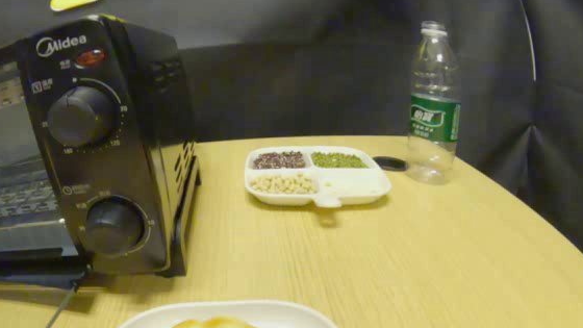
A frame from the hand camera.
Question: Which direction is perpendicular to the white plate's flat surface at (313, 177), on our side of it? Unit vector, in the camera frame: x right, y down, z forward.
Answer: x=-0.04, y=-0.92, z=-0.39

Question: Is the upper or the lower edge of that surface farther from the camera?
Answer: Upper.

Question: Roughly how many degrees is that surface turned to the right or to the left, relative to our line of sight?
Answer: 0°.

